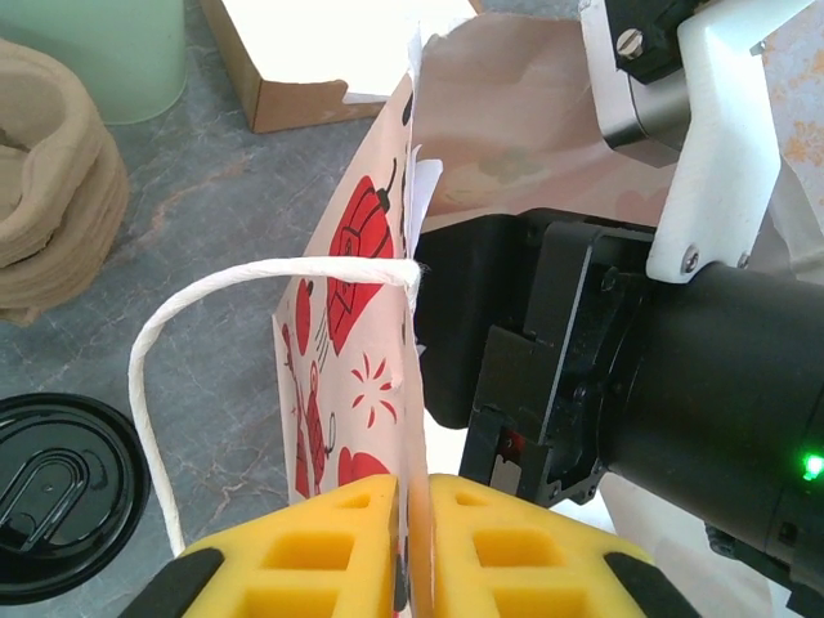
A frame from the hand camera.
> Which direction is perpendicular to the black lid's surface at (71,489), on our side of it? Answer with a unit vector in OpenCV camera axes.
(0.36, -0.16, -0.92)
